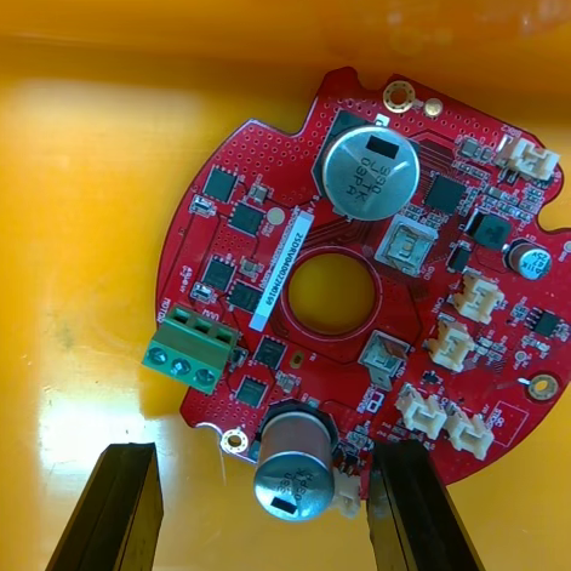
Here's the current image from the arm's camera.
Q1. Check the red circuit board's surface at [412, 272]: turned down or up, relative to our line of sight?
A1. Down

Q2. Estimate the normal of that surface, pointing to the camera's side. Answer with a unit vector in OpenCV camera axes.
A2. (0.03, 0.30, -0.95)

